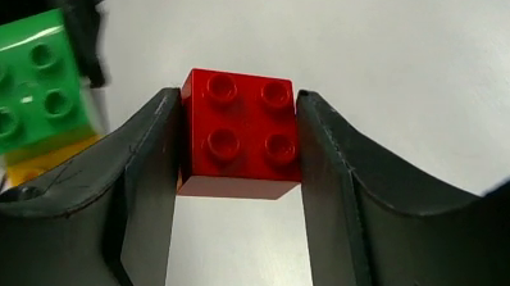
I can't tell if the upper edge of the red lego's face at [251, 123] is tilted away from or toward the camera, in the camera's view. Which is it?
Away.
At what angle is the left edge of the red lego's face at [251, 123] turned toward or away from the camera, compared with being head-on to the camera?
Toward by 18 deg.
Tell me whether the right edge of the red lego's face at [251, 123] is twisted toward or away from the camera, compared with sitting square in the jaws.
Away.
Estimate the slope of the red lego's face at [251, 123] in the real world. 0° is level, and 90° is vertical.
47 deg.
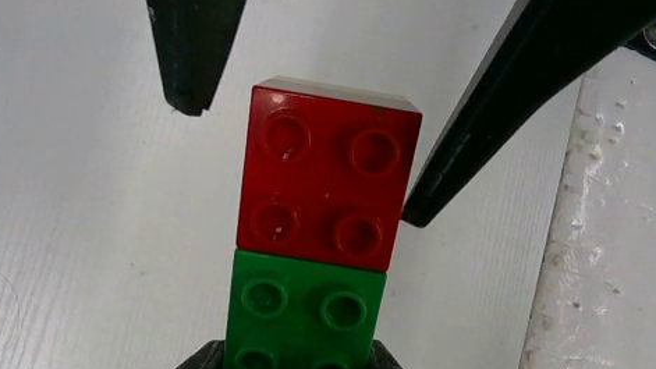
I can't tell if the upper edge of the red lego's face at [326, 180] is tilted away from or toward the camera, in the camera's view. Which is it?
Toward.
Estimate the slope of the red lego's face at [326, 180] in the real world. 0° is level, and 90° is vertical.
27 deg.
